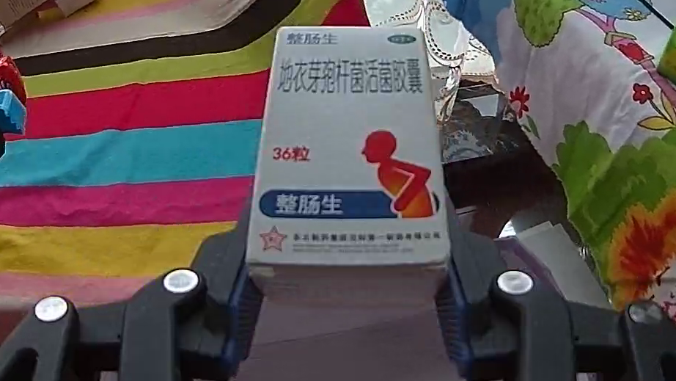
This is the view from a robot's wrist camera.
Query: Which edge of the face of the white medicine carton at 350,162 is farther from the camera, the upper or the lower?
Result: upper
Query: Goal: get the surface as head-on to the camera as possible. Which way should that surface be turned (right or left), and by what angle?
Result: turn it right by 1 degree
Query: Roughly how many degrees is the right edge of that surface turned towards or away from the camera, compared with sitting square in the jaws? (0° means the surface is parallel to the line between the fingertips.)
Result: towards by 1 degree
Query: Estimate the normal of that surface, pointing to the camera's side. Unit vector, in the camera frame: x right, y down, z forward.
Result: (-0.04, -0.41, -0.91)
